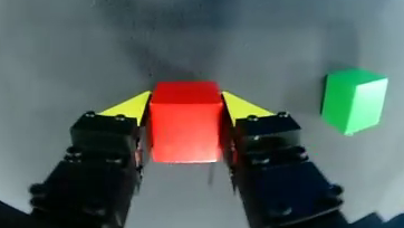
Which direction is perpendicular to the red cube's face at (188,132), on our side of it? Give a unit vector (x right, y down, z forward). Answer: x=-0.06, y=0.31, z=-0.95
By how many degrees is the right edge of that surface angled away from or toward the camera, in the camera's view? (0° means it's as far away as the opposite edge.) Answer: toward by 7°
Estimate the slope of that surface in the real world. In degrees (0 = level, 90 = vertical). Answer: 10°
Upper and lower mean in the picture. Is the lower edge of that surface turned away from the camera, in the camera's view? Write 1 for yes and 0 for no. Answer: 1
